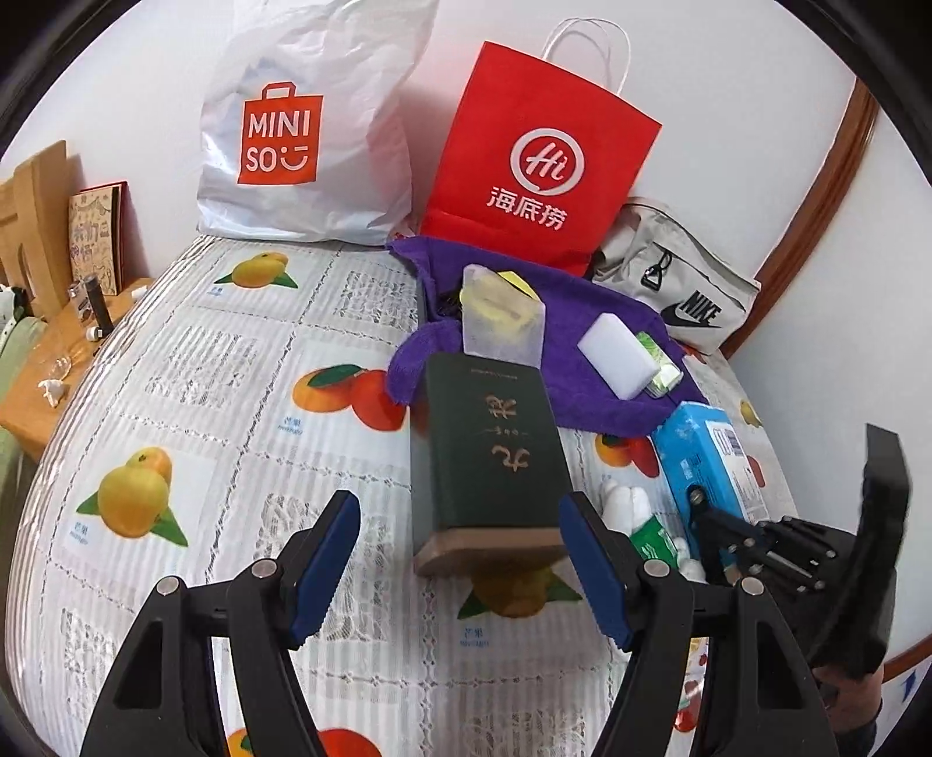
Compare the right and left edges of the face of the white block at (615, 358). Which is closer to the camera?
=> right
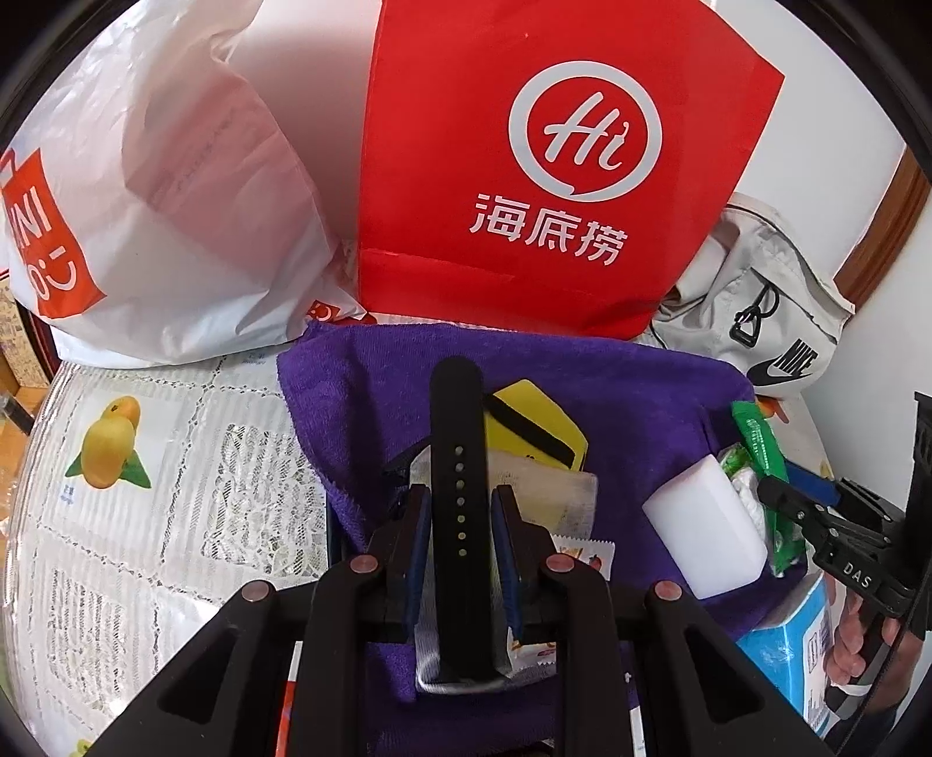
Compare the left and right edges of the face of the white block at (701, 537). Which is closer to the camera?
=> right
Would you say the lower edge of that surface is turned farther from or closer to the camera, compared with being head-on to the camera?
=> farther
